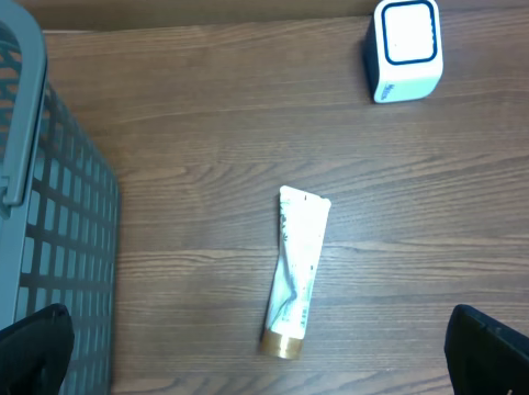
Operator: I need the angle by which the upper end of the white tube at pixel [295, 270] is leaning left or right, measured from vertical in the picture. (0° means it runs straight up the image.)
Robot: 9 degrees right
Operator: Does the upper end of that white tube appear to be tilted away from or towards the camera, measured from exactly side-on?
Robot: away from the camera
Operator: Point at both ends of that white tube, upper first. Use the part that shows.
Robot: [308, 189] and [280, 357]
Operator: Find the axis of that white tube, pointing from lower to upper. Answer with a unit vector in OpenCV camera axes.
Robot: [0.19, -0.92, 0.35]
